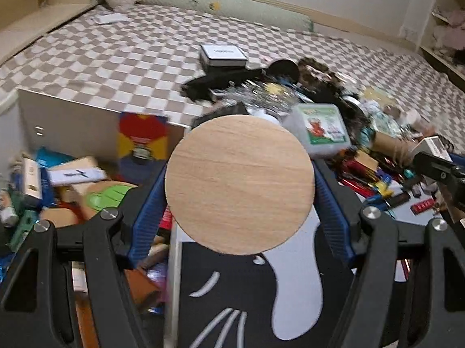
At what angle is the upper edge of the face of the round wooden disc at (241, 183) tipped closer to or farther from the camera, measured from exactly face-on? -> 15 degrees farther from the camera
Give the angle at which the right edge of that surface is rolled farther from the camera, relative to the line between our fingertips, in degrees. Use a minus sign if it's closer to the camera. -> 2
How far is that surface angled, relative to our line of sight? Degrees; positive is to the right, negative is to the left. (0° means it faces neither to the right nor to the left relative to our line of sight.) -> 4
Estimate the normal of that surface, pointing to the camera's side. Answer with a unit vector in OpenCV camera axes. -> (0.03, -0.29, -0.96)
